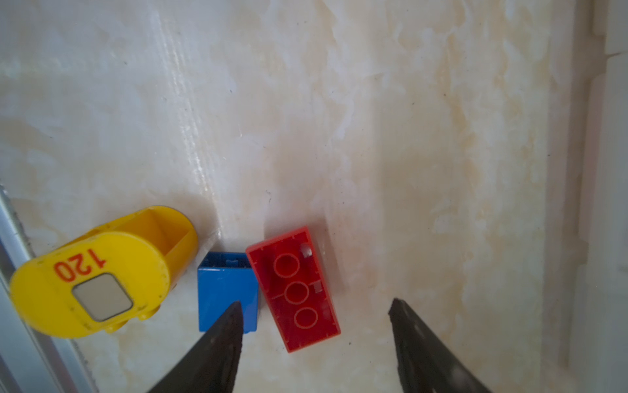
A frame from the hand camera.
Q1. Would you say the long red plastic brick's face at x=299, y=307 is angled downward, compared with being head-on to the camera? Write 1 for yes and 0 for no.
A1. 1

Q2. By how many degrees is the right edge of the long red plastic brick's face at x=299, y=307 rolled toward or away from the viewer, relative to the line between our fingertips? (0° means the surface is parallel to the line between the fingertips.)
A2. Away from the viewer by 5°.

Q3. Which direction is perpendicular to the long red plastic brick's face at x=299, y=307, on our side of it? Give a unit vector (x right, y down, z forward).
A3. x=0.09, y=0.26, z=-0.96

